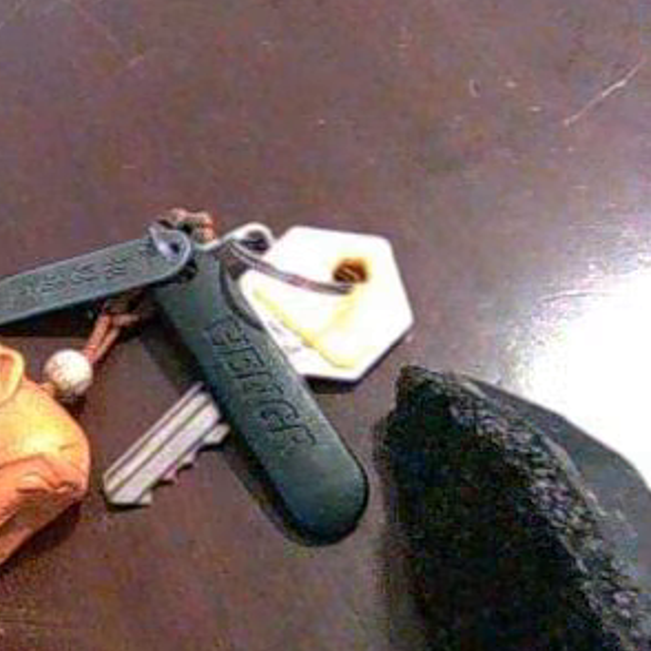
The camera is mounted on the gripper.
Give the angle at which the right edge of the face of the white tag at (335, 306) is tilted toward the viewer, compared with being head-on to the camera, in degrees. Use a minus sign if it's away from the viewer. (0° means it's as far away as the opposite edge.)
-1

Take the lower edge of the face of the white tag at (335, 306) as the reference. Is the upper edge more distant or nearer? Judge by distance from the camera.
More distant.

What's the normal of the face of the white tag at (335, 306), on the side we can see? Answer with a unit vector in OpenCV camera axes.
x=0.00, y=-0.50, z=-0.87

